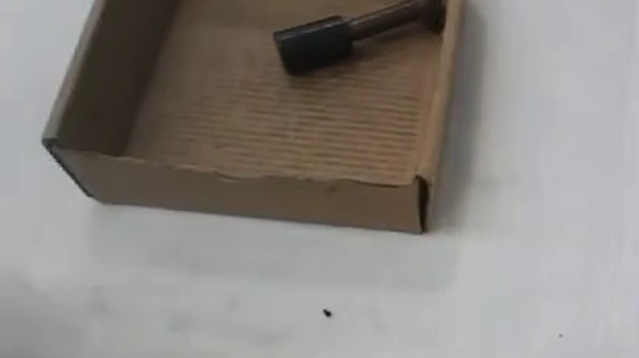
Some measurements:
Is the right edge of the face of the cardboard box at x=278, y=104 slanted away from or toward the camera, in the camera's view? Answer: toward
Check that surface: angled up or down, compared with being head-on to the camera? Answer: up
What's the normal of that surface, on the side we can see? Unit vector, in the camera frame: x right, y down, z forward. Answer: x=-0.16, y=-0.58, z=-0.80
